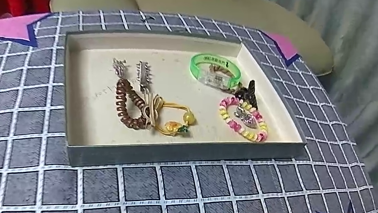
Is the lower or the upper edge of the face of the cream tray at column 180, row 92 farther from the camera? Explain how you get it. Normal (right, down, forward): [0.28, -0.70, -0.66]
Result: Upper.
